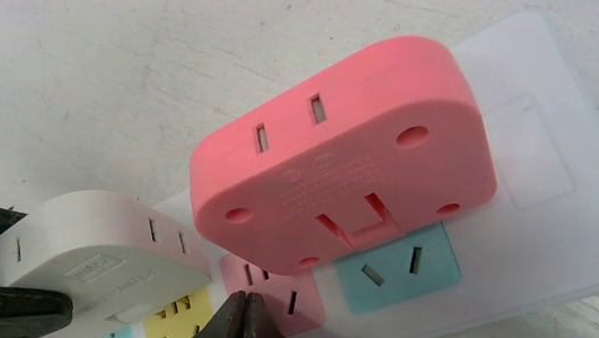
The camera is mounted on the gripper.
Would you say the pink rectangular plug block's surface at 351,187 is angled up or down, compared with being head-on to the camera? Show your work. Normal (right, down, forward): (0.19, 0.78, -0.59)
Result: down
